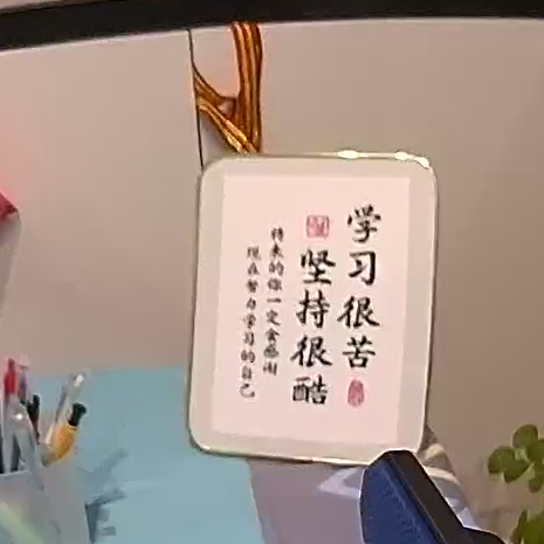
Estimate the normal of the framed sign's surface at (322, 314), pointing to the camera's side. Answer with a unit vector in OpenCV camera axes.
x=-0.17, y=-0.03, z=-0.98
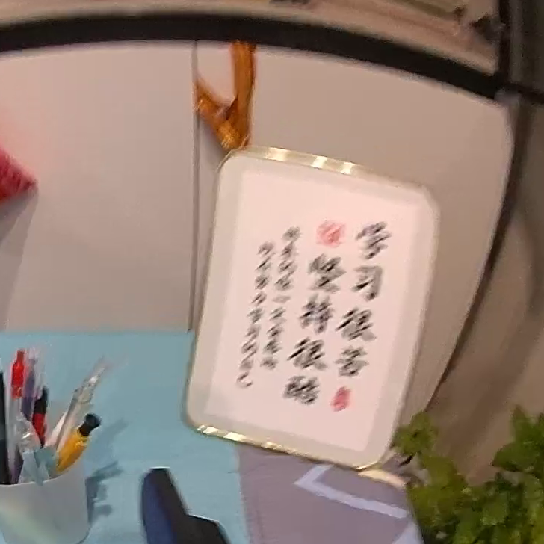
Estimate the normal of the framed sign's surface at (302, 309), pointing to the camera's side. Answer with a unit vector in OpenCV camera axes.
x=-0.02, y=0.03, z=-1.00
